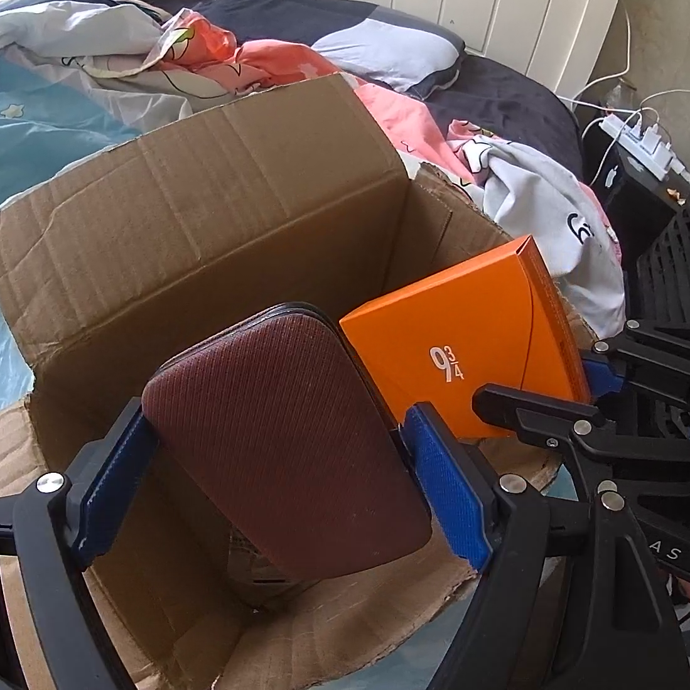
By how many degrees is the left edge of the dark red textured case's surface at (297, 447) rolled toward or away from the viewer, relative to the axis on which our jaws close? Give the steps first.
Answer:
Normal (right, down, forward): (0.13, 0.35, -0.93)
Line between the fingertips: (0.98, 0.00, 0.18)
Result: 2° away from the viewer.
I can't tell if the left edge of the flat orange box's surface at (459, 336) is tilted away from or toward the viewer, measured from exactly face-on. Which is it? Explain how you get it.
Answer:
Normal (right, down, forward): (-0.56, 0.53, -0.63)
Result: Away from the viewer.
